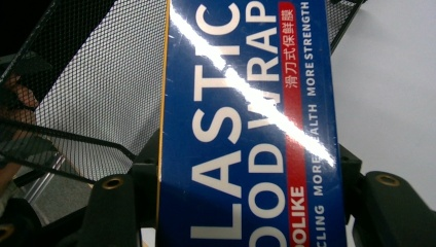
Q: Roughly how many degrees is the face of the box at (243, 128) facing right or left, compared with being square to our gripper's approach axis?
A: 5 degrees left
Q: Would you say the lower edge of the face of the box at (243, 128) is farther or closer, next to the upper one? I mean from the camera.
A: closer
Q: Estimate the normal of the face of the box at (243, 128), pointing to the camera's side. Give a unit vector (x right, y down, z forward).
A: [-0.07, -0.17, -0.98]
